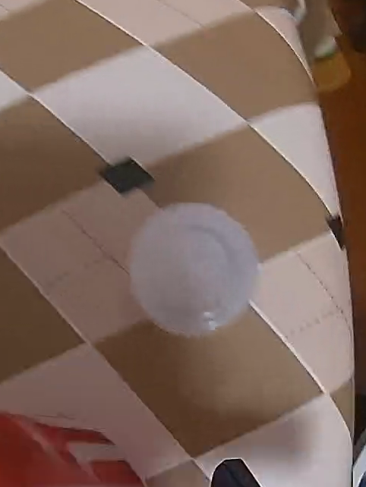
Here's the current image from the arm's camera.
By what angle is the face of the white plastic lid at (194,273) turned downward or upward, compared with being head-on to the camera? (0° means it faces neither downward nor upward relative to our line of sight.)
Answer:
Up by 11°
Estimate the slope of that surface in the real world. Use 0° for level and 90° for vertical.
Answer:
0°
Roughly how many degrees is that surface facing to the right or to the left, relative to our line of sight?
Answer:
Right by 6°
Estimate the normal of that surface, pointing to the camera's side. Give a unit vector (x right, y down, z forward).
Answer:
(0.07, -0.26, -0.96)
